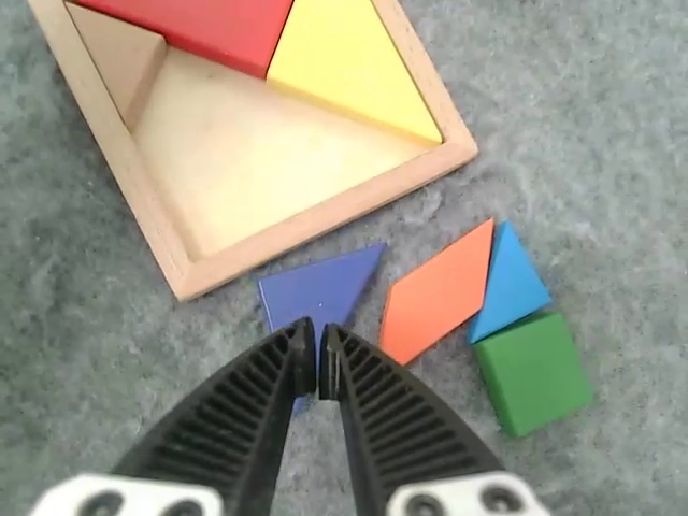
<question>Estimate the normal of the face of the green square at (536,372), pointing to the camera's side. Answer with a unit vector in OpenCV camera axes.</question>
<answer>[0.17, -0.15, -0.97]</answer>
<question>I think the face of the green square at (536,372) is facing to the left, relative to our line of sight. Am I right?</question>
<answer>No</answer>
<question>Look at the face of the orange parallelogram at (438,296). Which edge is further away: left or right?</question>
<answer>The right edge</answer>
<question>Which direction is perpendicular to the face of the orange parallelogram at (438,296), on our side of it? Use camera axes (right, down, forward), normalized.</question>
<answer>[0.14, -0.16, -0.98]</answer>
